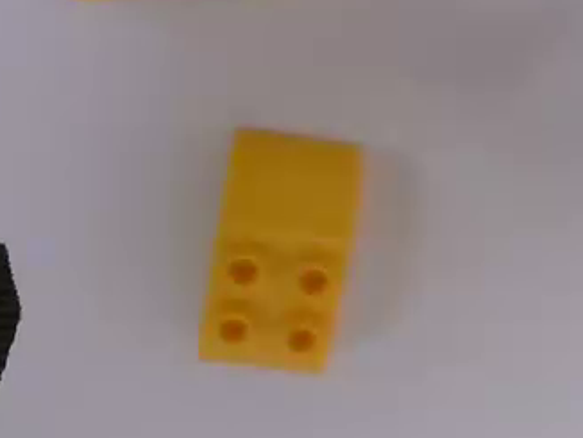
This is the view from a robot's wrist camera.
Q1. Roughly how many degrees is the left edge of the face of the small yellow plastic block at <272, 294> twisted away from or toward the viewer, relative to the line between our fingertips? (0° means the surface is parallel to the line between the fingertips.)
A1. 2 degrees toward

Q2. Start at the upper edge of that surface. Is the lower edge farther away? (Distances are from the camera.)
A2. yes

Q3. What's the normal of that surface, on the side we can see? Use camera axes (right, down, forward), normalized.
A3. x=-0.05, y=0.43, z=-0.90

